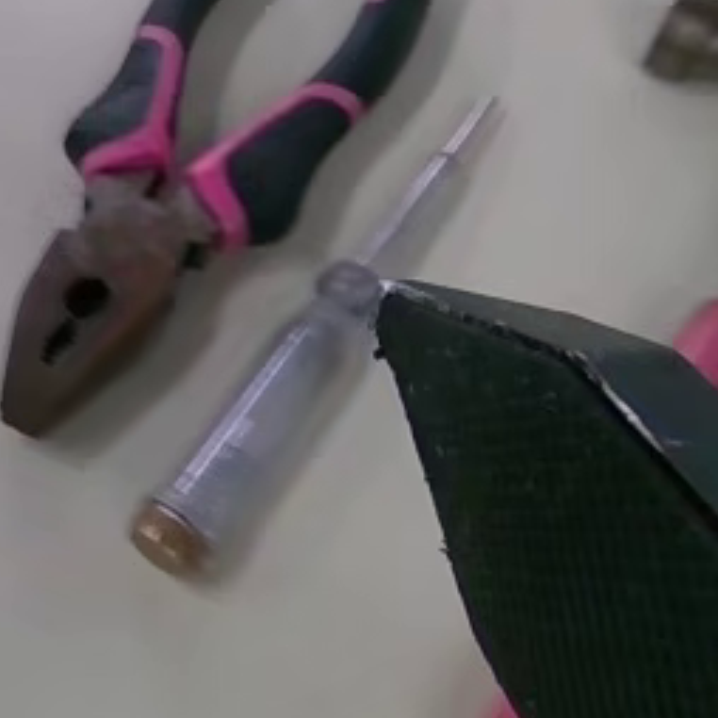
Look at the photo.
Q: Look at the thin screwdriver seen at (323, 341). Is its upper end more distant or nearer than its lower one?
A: more distant
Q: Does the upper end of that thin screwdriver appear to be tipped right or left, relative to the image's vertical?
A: right
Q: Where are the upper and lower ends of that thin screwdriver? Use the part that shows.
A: (492, 98) and (161, 569)
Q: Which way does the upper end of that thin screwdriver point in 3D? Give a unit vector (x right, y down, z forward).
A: x=0.45, y=-0.70, z=0.55
